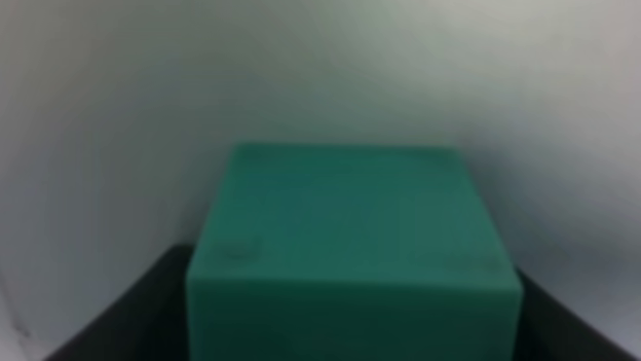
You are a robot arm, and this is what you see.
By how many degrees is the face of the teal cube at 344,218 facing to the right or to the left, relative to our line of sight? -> 5° right
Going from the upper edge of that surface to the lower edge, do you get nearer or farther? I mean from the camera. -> nearer
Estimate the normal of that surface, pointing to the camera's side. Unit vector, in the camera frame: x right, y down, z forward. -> x=0.03, y=-0.82, z=-0.57
